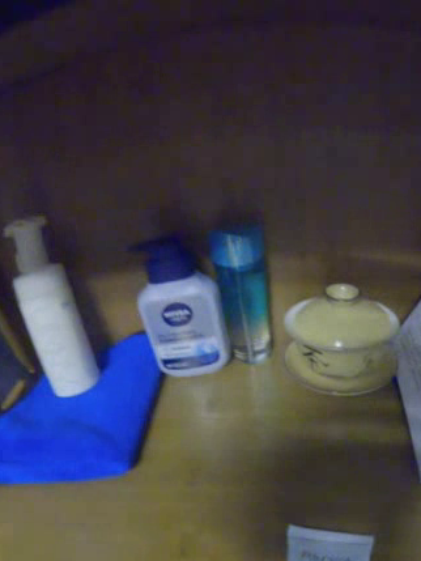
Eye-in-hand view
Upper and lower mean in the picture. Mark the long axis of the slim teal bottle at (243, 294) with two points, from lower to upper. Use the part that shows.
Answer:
(254, 363) and (234, 226)
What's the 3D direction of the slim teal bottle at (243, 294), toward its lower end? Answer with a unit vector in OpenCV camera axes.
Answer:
(0.16, 0.92, 0.36)
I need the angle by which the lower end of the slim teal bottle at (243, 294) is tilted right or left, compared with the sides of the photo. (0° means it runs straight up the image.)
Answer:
right by 8 degrees
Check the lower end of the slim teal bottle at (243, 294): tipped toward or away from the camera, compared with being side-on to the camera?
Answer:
away
